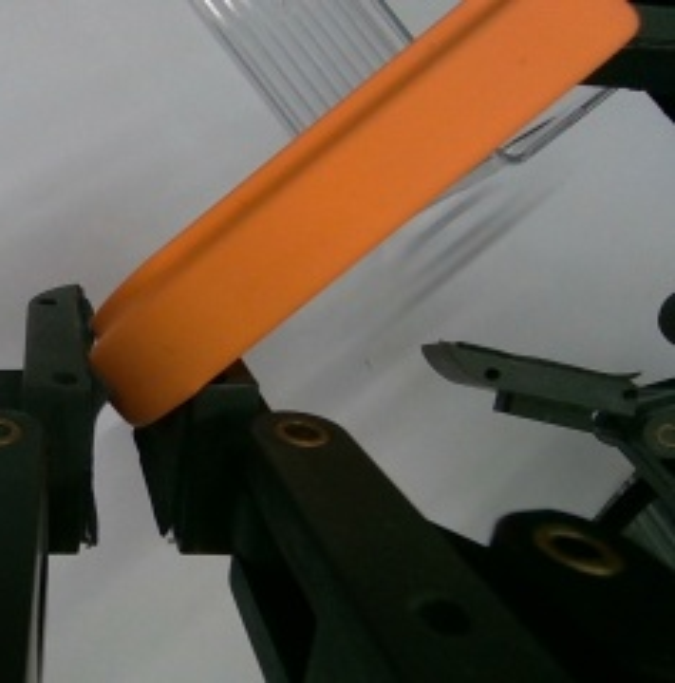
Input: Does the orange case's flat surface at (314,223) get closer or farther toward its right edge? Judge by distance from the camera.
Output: Farther
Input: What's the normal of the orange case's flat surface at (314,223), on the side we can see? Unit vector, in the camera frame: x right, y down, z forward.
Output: (0.30, 0.24, -0.92)
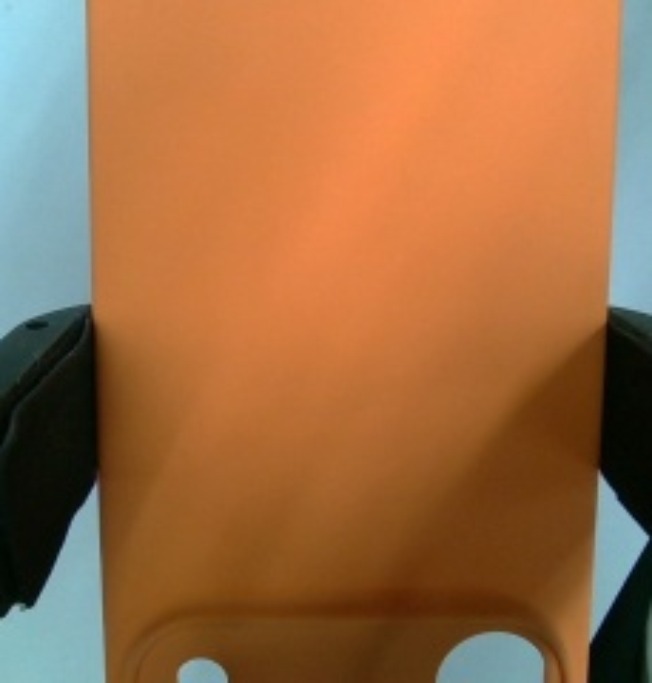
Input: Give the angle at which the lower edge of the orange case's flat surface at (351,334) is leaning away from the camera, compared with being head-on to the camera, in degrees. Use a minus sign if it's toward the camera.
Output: 5
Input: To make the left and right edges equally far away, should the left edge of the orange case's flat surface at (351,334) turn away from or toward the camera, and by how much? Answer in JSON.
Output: {"turn": "away", "degrees": 6}
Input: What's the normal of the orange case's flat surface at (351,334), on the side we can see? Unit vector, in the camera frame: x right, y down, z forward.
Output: (0.06, 0.09, -0.99)
